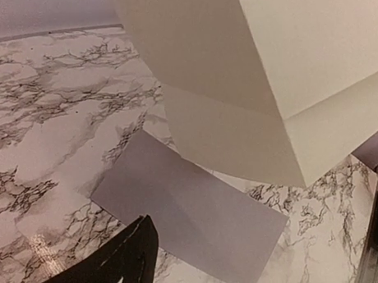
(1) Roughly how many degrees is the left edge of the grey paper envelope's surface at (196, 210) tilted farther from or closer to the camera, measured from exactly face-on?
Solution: 2° closer.
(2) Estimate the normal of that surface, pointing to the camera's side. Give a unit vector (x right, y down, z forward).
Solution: x=0.01, y=-0.25, z=-0.97
